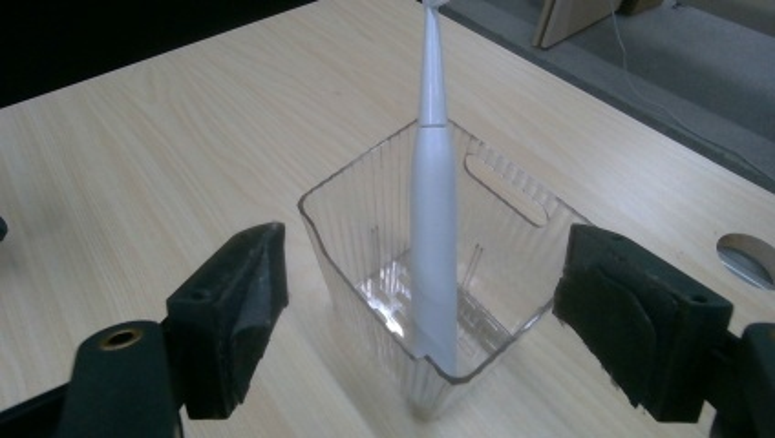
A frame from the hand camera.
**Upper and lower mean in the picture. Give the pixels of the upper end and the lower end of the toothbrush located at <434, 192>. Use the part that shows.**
<432, 0> and <435, 374>

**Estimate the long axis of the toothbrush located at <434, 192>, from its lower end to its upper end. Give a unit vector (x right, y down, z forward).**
[-0.02, -1.00, -0.07]

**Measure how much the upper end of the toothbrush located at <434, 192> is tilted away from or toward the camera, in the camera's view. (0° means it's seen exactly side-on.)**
1 deg toward the camera

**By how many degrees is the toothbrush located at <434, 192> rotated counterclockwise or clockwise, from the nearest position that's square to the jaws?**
1 deg counterclockwise

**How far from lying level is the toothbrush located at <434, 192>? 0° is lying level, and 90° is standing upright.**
40 deg

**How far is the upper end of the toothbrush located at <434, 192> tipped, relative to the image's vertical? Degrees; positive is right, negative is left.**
-1

